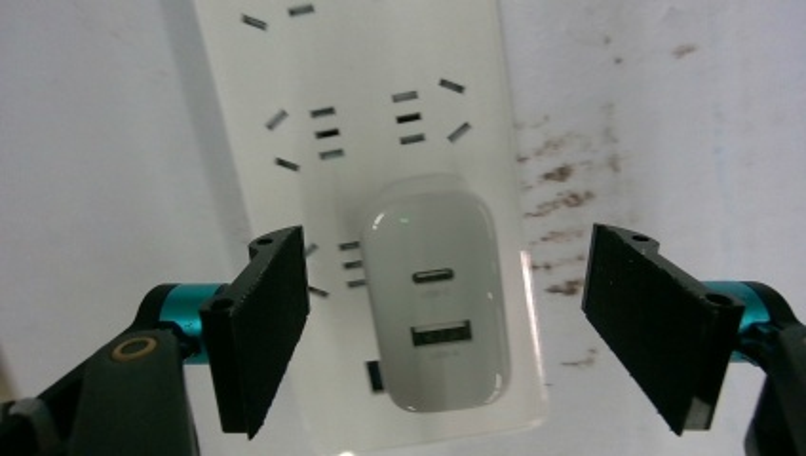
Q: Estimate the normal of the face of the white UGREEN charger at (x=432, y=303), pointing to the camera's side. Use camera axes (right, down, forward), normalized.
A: [-0.03, 0.18, -0.98]
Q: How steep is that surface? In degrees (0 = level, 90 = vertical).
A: 1°
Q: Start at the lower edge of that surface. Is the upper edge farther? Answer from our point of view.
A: no
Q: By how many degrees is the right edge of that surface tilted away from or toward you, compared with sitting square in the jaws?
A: toward by 2°
